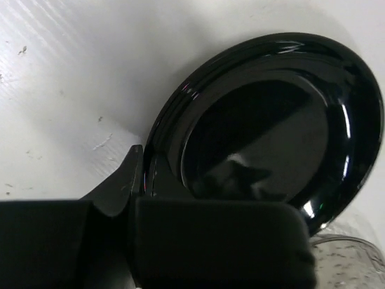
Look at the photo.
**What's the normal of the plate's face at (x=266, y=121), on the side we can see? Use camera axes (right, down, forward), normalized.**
[0.25, 0.45, -0.86]

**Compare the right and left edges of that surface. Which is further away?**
Right

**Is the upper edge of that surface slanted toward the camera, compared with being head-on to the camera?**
Yes

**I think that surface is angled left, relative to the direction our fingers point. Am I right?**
No

